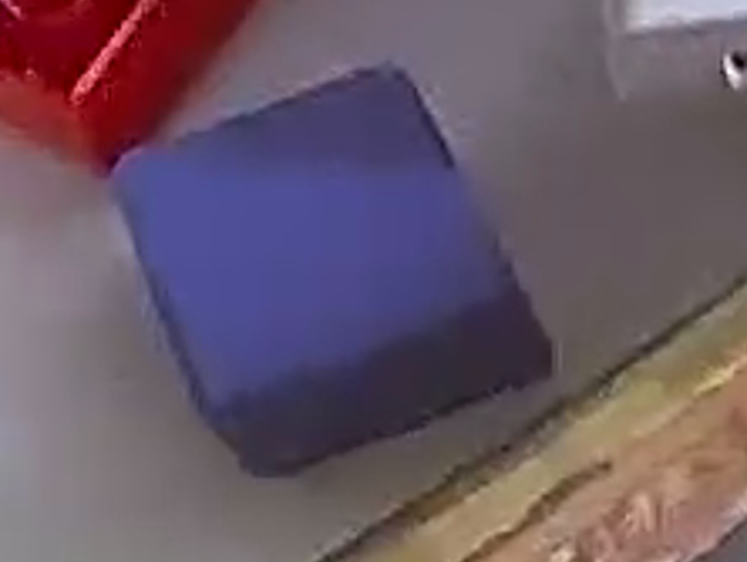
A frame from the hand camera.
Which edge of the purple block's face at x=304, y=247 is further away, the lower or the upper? upper
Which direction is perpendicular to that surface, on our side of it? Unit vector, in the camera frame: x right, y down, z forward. [-0.25, -0.49, -0.84]
